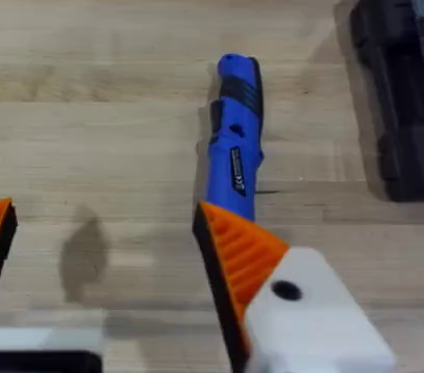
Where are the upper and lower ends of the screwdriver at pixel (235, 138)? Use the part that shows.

(240, 53) and (230, 218)

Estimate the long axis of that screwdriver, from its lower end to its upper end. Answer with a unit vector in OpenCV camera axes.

x=0.07, y=-0.96, z=0.26

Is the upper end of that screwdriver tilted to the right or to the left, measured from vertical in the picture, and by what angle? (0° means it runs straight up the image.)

4° to the right

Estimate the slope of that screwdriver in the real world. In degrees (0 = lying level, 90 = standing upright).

4°

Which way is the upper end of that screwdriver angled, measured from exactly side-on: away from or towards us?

away from us

